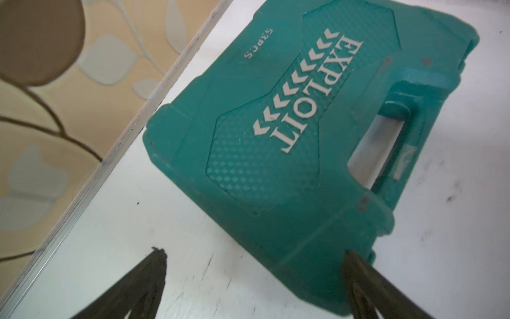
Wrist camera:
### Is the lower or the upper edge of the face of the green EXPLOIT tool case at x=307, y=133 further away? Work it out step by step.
Normal (right, down, forward): x=-0.11, y=-0.35, z=-0.93
Result: Upper.

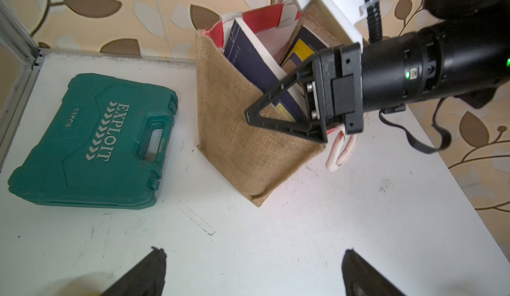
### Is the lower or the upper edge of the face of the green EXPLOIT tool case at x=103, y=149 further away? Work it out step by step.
Normal (right, down, forward): x=0.24, y=-0.48, z=-0.85
Result: Upper.

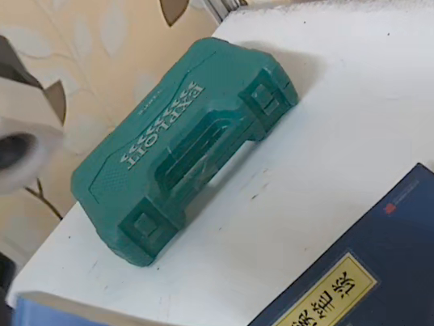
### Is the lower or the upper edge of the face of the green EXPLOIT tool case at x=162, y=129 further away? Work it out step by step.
Normal (right, down, forward): x=-0.58, y=-0.64, z=-0.50
Result: Upper.

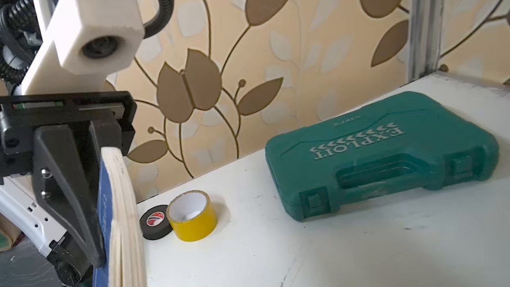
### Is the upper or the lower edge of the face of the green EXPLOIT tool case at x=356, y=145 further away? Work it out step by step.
Normal (right, down, forward): x=-0.25, y=-0.82, z=-0.51
Result: Upper.

